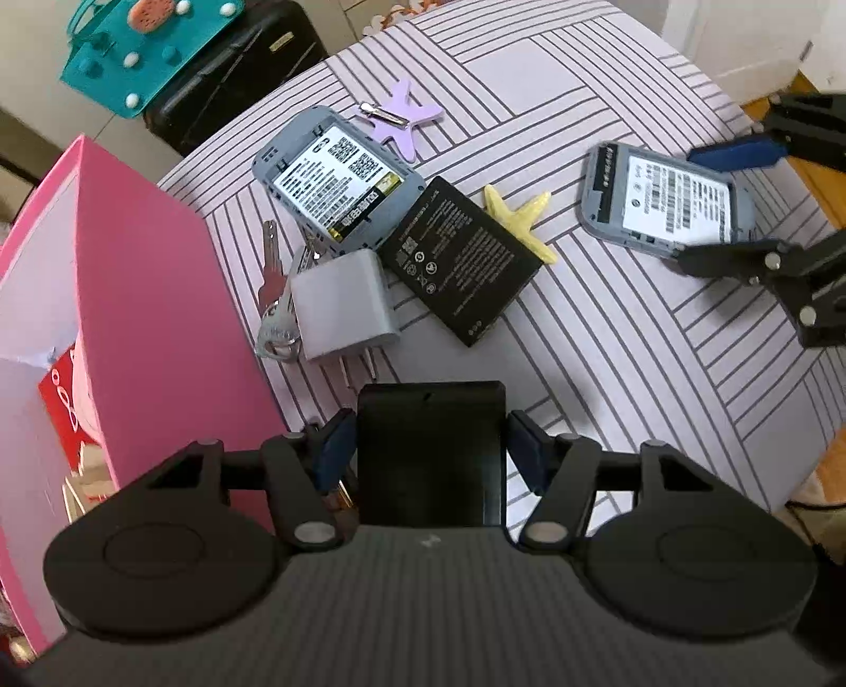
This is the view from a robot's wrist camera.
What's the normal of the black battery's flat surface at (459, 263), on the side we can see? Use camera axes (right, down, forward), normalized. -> x=-0.43, y=0.10, z=-0.90
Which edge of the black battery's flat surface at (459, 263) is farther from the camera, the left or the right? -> Left.
